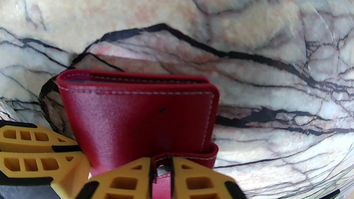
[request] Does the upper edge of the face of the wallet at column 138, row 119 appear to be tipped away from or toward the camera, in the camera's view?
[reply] Toward the camera
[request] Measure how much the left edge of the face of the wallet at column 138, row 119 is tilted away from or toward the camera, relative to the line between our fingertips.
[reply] 0 degrees
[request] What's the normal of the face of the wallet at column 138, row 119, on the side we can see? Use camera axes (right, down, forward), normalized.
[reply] (0.07, 0.51, -0.86)
